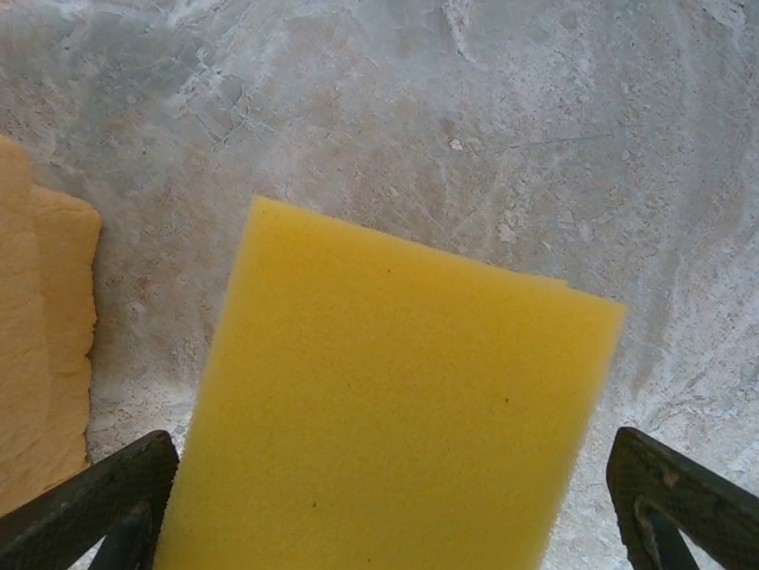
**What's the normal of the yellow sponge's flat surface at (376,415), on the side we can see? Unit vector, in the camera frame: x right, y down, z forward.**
[0.01, -0.02, -1.00]

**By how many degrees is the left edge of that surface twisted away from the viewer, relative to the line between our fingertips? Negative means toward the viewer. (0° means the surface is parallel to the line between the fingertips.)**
-2

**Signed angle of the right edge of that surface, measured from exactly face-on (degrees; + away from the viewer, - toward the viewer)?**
0

